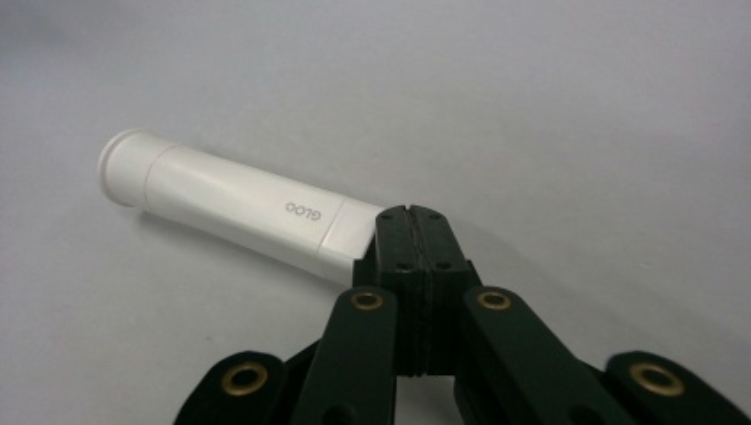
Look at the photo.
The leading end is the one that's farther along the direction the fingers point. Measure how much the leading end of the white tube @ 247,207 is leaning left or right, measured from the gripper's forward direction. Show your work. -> Ends: left 100,157; right 368,248
Axis, right to left (right, down, forward): (-0.93, -0.30, 0.20)
Fingers: (-0.01, -0.31, 0.95)
Result: 73 degrees left
